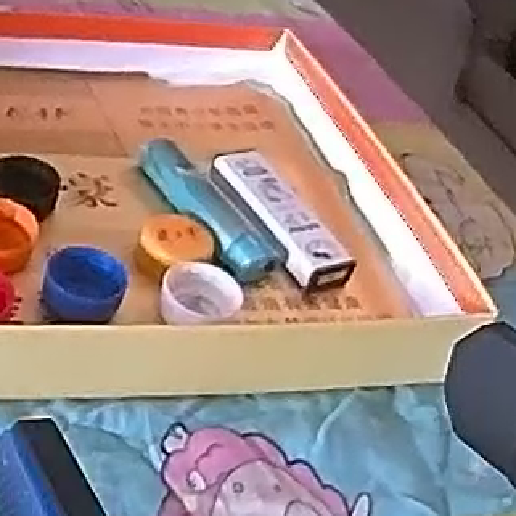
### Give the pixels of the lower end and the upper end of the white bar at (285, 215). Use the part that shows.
(344, 284) and (225, 147)

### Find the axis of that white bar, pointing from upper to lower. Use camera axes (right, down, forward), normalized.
[0.55, 0.65, -0.53]

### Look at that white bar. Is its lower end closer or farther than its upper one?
Closer.

